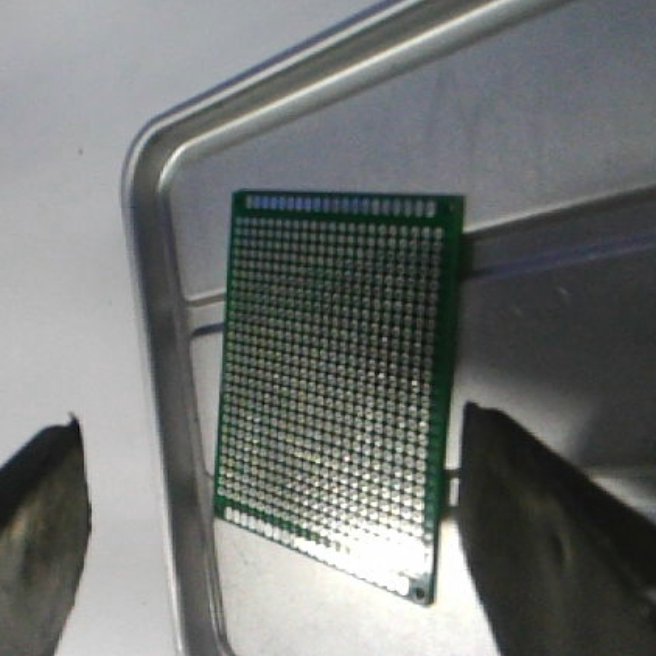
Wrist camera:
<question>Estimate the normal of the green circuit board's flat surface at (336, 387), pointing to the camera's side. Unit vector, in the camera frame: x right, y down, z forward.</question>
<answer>[-0.59, 0.06, -0.80]</answer>
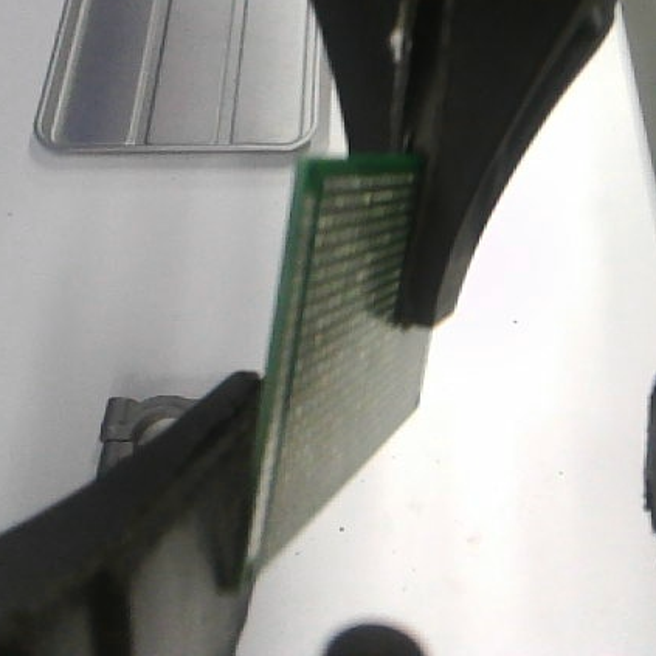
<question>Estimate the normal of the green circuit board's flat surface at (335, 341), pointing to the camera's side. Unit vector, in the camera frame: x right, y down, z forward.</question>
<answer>[0.89, 0.30, -0.35]</answer>
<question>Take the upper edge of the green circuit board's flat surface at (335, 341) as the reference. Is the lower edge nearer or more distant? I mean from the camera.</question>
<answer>More distant.</answer>
